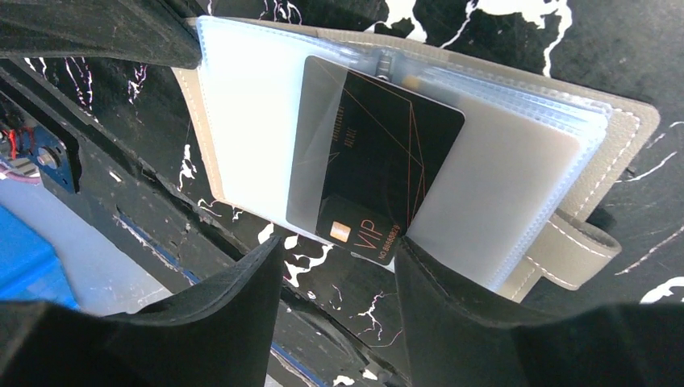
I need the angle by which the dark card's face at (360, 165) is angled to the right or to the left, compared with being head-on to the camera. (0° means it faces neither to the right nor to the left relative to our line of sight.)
26° left
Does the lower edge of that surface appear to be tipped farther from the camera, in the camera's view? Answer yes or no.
yes
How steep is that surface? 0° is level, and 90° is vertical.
4°
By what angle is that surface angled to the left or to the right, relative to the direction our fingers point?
26° left
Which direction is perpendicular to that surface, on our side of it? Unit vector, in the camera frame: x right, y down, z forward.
x=-0.42, y=0.57, z=-0.71
